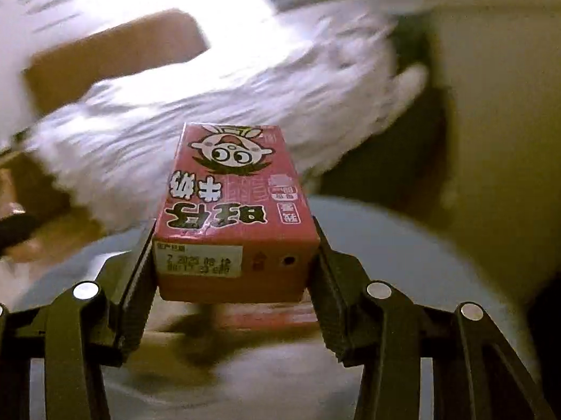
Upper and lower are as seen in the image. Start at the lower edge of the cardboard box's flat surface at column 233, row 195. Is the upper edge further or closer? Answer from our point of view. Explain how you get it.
Normal (right, down, forward): x=0.20, y=-0.75, z=-0.63
Result: Further.
